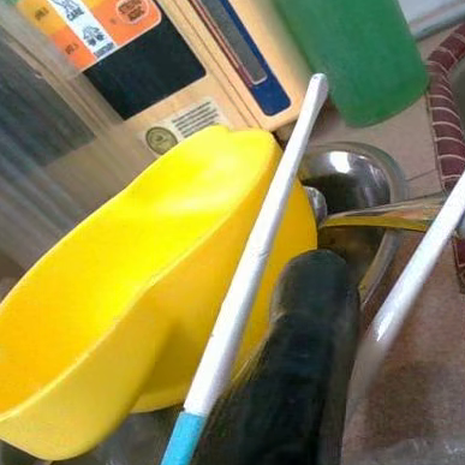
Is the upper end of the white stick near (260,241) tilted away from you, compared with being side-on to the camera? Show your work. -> Ends: upper (322,74); lower (197,414)
Axis, lower to upper (right, down, forward): (0.34, -0.89, 0.31)
Result: Yes
